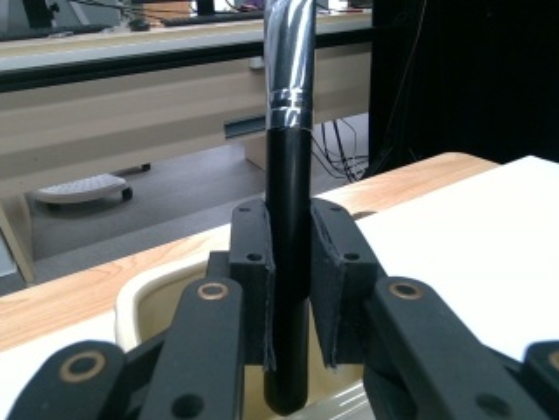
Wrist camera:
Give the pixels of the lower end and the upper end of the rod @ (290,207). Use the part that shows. (292,414) and (288,0)
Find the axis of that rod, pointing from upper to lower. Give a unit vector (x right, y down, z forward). x=0.01, y=1.00, z=-0.01
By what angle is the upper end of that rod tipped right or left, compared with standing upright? 0°
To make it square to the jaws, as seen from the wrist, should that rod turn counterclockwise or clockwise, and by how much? 0°
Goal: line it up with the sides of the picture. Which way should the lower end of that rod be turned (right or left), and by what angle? 0°
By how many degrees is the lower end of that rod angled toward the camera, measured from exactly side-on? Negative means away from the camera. 1
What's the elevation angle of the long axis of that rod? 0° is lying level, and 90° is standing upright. 60°
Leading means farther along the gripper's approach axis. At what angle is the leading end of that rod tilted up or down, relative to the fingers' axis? 72° up
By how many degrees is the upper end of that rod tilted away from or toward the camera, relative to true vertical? 30° away
